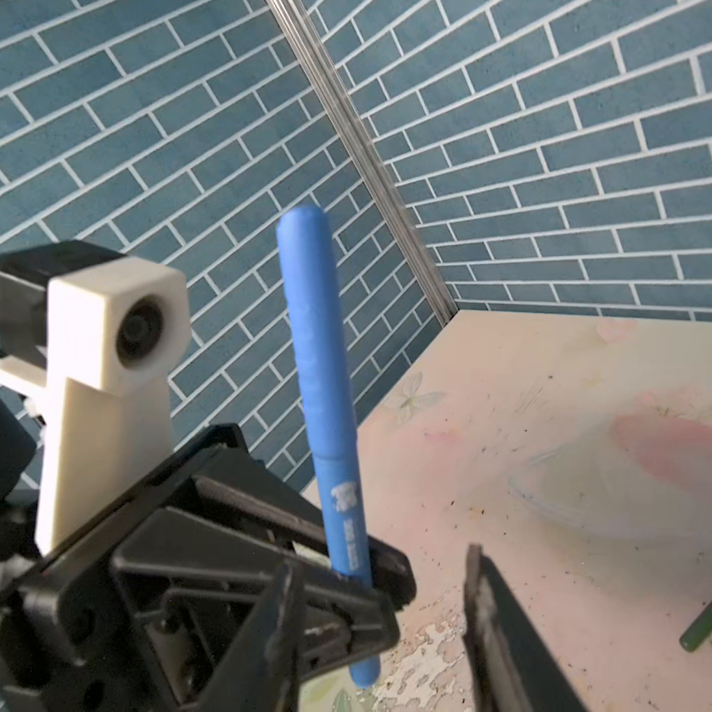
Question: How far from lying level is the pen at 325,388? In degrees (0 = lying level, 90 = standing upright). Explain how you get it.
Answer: Ends: upper 298,206; lower 356,590
Axis, lower to upper (right, down, forward): (-0.12, -0.89, -0.43)
Up: (-0.51, -0.74, -0.43)
Result: 66 degrees

